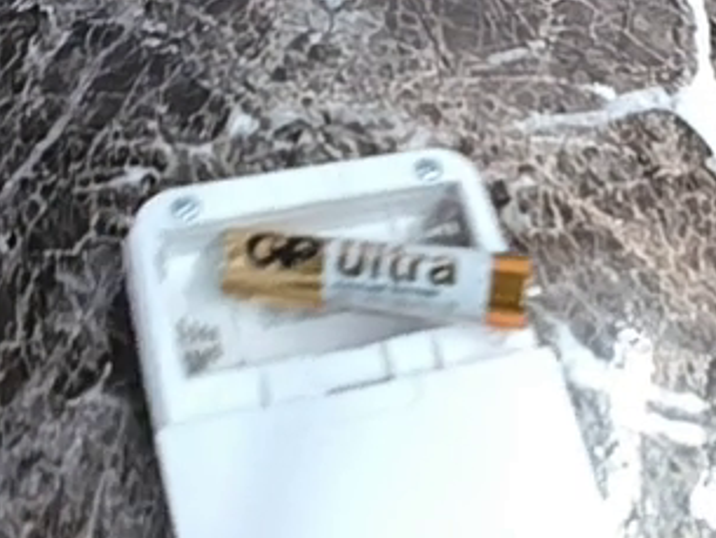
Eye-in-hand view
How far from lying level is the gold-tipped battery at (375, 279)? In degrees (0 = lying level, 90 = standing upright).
12°
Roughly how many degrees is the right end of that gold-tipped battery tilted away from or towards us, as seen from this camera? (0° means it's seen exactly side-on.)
7° towards us
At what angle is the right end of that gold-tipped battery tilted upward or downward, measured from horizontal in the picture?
6° downward
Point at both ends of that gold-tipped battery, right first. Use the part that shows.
(529, 293) and (221, 264)
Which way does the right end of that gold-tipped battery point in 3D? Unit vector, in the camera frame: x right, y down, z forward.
[0.99, 0.09, -0.14]
